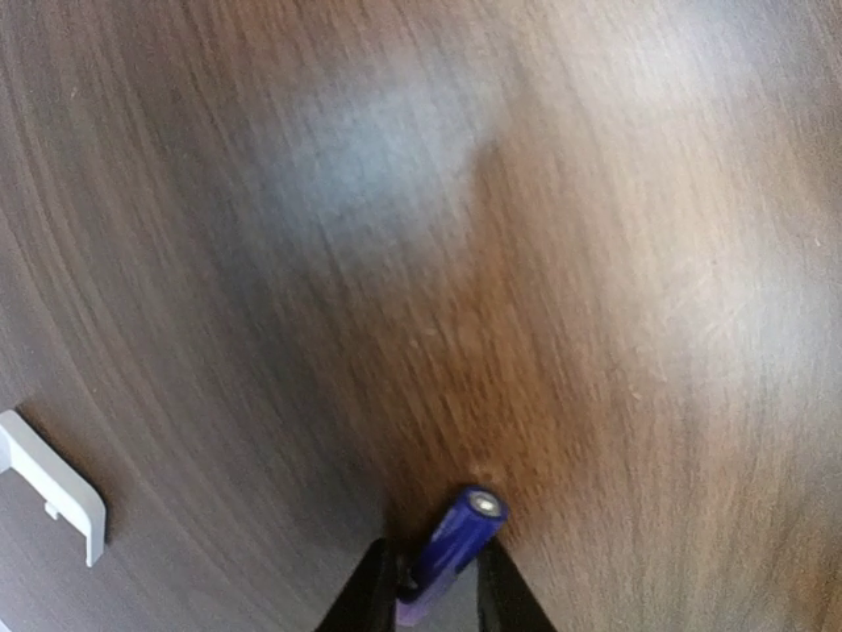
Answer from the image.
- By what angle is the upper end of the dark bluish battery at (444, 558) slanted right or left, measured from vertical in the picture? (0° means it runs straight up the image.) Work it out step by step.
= Ends: upper (491, 492); lower (395, 621)
Result: 37 degrees right
